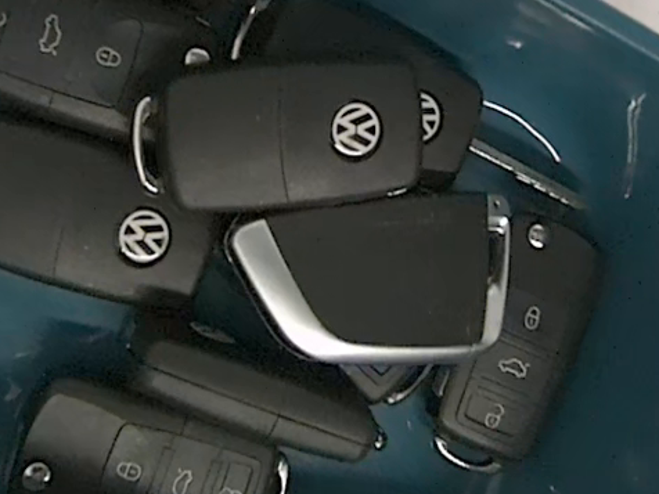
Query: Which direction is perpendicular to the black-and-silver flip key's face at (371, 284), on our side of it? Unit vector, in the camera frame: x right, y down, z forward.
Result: x=0.44, y=0.11, z=-0.89
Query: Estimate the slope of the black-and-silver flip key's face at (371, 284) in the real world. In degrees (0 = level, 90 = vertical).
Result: 7 deg
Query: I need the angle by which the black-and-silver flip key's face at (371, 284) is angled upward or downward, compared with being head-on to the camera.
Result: 9 deg down
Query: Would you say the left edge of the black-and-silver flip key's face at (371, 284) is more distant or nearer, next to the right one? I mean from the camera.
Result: nearer
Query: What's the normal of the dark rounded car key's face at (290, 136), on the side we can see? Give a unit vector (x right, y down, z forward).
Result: x=0.30, y=0.15, z=-0.94
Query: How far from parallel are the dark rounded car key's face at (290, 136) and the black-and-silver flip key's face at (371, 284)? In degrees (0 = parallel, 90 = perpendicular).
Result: 9 deg
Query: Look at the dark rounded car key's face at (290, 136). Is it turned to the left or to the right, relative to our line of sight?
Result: right
